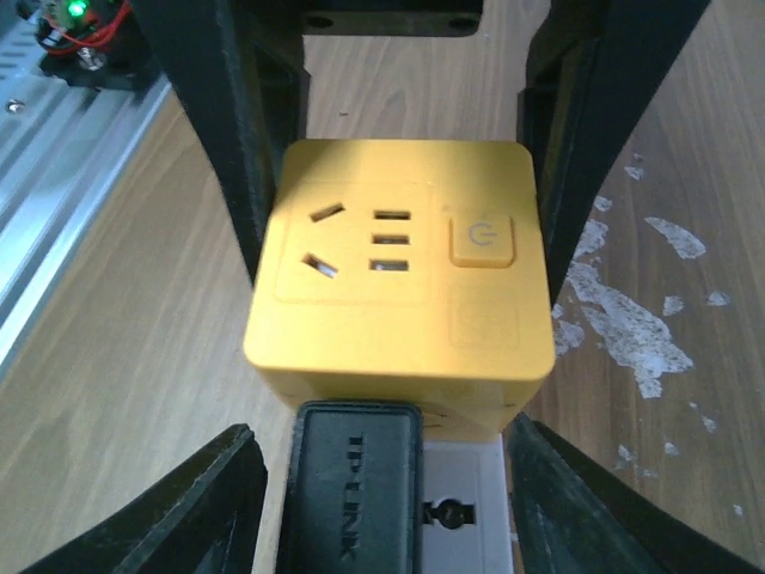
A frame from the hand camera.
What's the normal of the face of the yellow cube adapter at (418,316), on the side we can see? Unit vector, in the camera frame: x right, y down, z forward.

[-0.03, -0.46, -0.89]

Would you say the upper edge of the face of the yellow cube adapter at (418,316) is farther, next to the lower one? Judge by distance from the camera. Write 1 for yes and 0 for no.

1

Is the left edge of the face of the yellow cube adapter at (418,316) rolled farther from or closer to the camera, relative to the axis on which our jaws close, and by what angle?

Farther by 1 degree

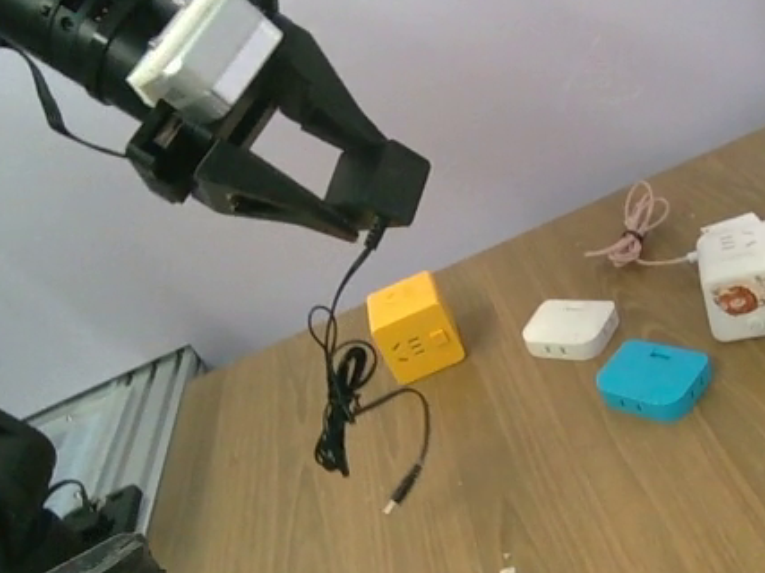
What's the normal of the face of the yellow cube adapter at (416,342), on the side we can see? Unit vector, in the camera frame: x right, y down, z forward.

[0.02, 0.46, -0.89]

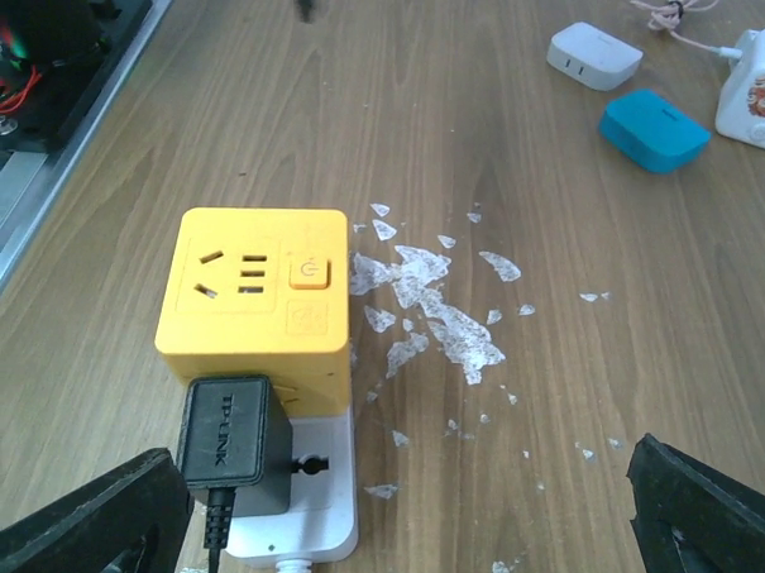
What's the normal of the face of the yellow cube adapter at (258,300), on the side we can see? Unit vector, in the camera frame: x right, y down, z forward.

[0.05, -0.55, -0.83]

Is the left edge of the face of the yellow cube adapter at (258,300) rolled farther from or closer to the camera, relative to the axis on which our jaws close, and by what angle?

Closer by 6 degrees

